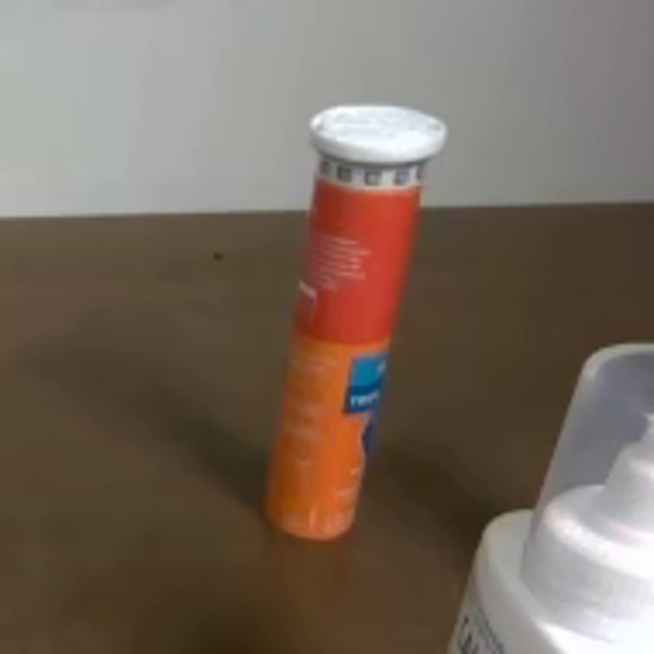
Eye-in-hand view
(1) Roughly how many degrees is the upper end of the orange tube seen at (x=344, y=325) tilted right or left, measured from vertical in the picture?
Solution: 10 degrees right
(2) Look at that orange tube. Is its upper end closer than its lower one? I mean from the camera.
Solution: yes
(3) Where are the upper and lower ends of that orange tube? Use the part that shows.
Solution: (x=381, y=107) and (x=307, y=537)
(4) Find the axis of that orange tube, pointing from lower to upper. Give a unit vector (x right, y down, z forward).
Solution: [0.12, -0.85, -0.51]
